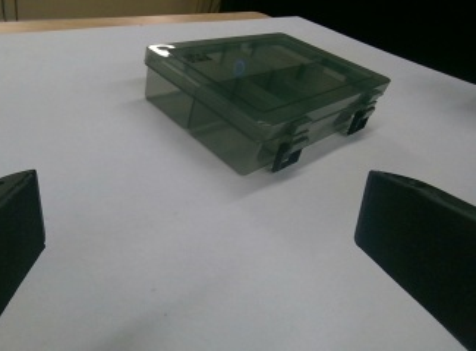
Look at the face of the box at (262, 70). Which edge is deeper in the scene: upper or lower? the upper edge
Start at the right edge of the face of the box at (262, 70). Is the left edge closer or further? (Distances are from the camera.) closer
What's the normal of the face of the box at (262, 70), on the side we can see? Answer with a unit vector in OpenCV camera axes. [0.30, -0.76, -0.58]
